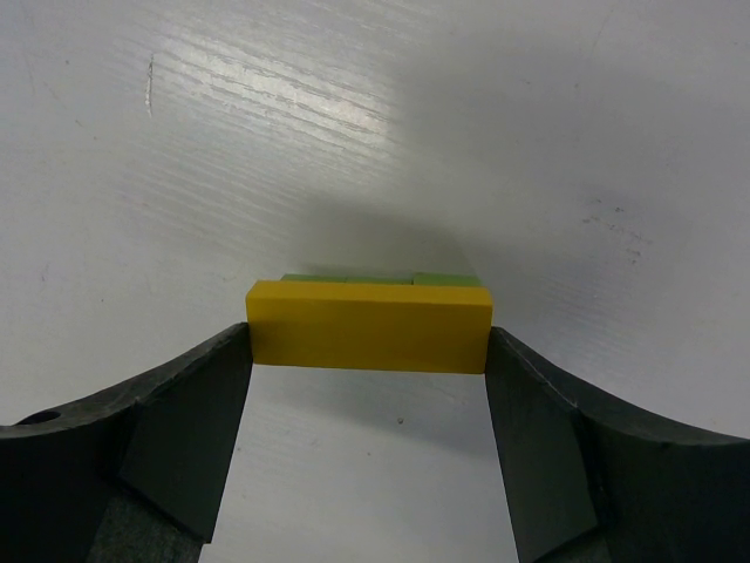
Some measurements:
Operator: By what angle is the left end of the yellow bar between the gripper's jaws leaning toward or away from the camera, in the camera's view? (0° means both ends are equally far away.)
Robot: 6 degrees away.
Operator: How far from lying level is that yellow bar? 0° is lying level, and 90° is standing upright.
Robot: 0 degrees.
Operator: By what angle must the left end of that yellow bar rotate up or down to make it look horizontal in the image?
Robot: Turn it 1 degree down.
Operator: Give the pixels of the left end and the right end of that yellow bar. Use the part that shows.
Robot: (245, 326) and (491, 329)
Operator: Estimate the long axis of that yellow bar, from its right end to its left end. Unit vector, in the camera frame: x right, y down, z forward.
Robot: (-1.00, 0.00, 0.09)
